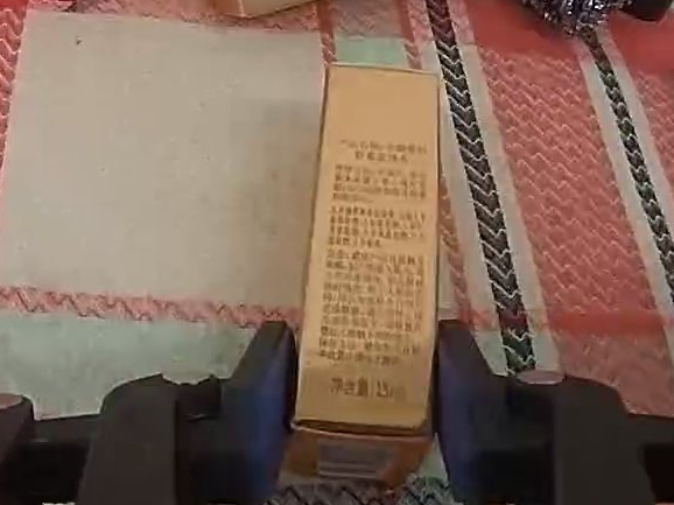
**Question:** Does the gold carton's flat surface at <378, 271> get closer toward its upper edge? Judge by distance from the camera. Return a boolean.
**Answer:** False

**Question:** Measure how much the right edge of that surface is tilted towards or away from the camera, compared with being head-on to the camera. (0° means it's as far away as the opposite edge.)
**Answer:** Away by 4°

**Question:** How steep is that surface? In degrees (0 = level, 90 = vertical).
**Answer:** 12°

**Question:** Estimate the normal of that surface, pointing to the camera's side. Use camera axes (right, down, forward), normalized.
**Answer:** [0.02, -0.47, -0.88]

